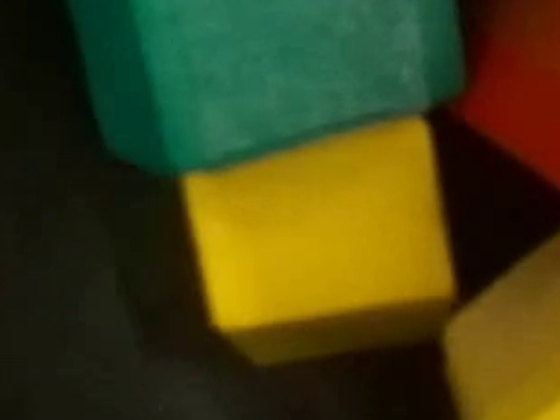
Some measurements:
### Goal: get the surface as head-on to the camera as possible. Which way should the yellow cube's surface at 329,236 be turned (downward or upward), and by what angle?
turn it upward by 15 degrees

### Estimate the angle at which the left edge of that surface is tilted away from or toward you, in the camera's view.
toward me by 5 degrees

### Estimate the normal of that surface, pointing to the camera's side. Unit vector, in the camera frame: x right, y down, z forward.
x=0.05, y=0.24, z=-0.97

